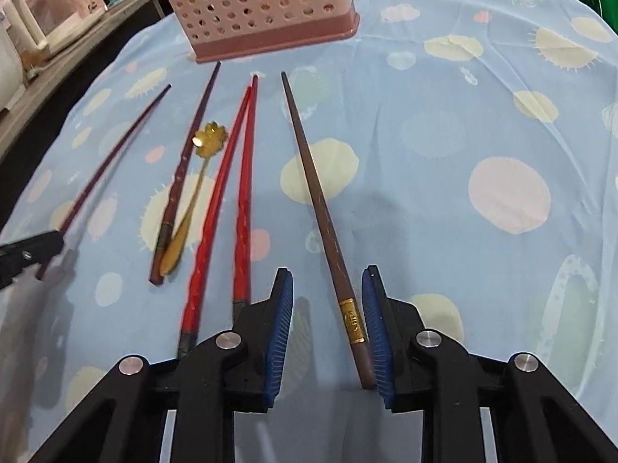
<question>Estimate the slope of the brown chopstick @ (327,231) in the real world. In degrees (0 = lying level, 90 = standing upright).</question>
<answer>1°</answer>
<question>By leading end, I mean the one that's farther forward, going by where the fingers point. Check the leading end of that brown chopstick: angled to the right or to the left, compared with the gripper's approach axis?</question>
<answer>to the left</answer>
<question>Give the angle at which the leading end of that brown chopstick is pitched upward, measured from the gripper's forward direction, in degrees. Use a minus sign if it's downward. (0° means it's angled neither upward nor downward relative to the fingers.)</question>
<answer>35</answer>
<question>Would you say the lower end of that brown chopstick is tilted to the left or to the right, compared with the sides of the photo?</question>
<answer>to the right</answer>
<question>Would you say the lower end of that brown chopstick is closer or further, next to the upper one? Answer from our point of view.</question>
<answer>closer</answer>
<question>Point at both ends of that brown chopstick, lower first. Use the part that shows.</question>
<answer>(372,390) and (283,72)</answer>
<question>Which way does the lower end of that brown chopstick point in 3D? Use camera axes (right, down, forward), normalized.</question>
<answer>(0.19, 0.81, -0.56)</answer>
